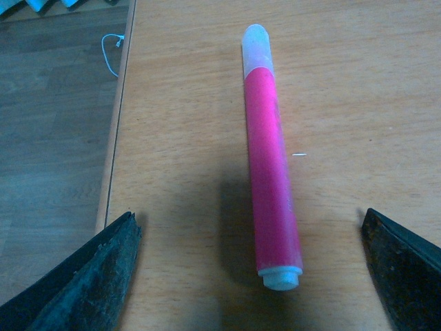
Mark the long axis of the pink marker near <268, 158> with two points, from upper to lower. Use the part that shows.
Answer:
<252, 25> and <283, 290>
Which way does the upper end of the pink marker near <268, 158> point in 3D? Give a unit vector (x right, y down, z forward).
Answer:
(-0.01, -0.86, 0.51)
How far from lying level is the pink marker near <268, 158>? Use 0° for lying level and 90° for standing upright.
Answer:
0 degrees.
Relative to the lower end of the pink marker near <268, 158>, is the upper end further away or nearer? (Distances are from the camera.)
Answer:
Further away.
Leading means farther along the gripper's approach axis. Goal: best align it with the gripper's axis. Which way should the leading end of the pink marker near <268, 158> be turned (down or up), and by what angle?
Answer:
Turn it 30 degrees down.
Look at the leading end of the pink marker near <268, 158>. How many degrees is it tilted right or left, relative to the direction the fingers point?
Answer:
2 degrees left.
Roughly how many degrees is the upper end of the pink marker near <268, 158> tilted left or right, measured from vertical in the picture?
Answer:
7 degrees left.
